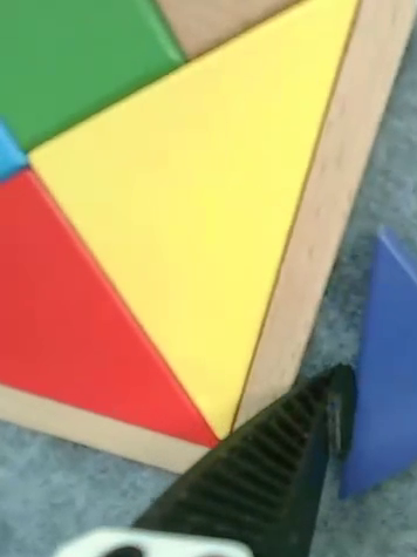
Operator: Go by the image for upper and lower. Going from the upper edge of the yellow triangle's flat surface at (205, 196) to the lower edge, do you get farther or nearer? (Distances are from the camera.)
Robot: farther
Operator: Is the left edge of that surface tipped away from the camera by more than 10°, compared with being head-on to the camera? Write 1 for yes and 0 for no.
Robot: 1
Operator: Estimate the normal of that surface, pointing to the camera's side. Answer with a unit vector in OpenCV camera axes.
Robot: x=-0.32, y=0.33, z=-0.89
